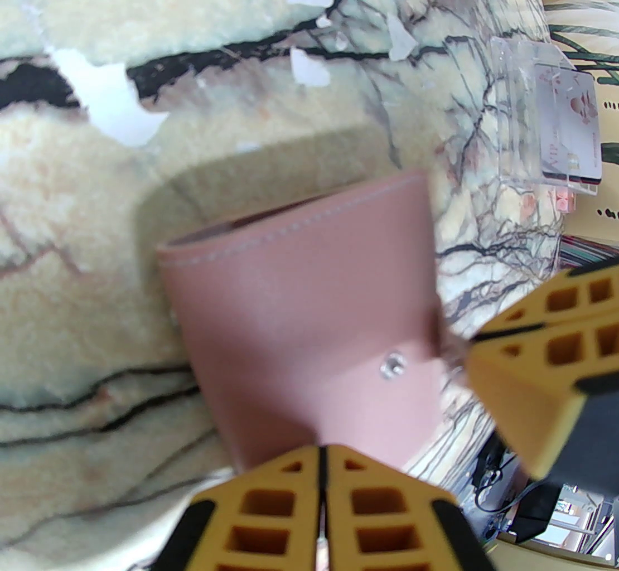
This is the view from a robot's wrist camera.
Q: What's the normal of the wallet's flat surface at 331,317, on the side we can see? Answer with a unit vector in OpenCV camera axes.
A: [0.63, 0.22, -0.74]
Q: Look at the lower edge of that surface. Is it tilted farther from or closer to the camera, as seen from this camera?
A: farther
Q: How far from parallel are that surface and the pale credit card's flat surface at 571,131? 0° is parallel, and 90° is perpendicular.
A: 61 deg
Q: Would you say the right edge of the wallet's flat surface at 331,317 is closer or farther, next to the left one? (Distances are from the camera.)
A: farther
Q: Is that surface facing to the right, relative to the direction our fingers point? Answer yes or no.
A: yes
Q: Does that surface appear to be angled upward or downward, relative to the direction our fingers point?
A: up
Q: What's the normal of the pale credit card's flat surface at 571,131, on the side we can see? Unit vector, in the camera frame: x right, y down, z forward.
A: [-0.38, 0.24, -0.89]
